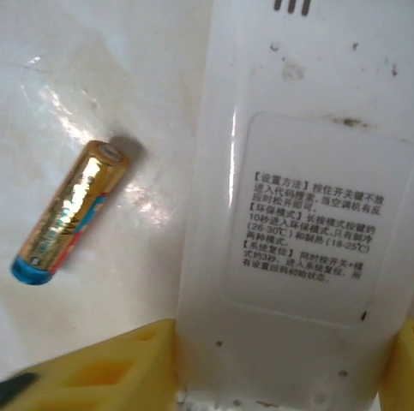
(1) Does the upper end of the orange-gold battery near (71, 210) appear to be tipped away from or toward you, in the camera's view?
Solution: Toward
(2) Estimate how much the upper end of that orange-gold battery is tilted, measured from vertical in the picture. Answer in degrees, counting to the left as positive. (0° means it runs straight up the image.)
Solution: -33
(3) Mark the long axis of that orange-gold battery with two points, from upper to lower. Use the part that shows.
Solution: (112, 146) and (24, 282)
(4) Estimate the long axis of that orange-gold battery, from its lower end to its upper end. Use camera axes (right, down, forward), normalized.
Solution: (0.57, -0.76, -0.32)
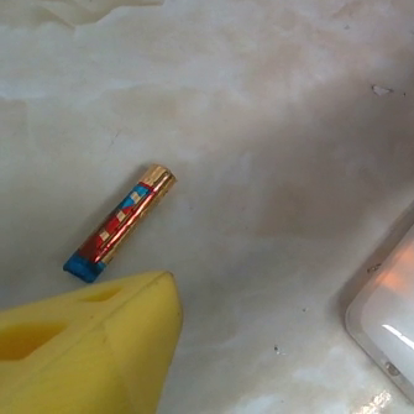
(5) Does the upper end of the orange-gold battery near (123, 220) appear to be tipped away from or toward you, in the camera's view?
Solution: Away
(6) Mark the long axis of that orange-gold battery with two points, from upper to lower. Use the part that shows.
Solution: (167, 170) and (74, 276)
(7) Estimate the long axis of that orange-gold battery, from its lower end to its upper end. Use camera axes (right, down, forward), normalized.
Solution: (0.56, -0.77, 0.29)
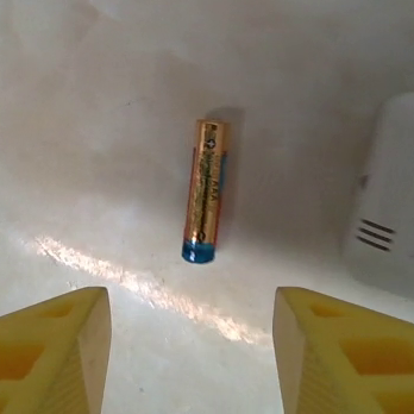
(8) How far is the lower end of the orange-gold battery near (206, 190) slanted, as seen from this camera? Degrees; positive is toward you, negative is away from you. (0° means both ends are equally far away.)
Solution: -10
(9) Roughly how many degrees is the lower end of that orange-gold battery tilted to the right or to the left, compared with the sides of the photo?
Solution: 6° left
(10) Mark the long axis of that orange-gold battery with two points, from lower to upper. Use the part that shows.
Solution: (198, 264) and (214, 119)
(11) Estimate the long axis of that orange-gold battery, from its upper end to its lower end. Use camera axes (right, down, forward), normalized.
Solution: (-0.11, 0.97, 0.20)
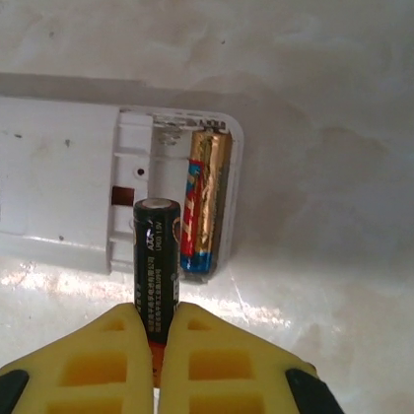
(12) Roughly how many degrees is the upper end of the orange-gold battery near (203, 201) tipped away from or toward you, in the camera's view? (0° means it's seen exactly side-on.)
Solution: 12° toward
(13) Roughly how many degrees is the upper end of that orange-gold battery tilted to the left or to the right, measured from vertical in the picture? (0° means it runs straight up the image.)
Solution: 7° right
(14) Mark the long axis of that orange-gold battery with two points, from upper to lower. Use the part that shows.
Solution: (212, 130) and (195, 274)
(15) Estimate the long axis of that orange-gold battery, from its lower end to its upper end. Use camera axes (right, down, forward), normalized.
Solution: (0.12, -0.97, -0.21)
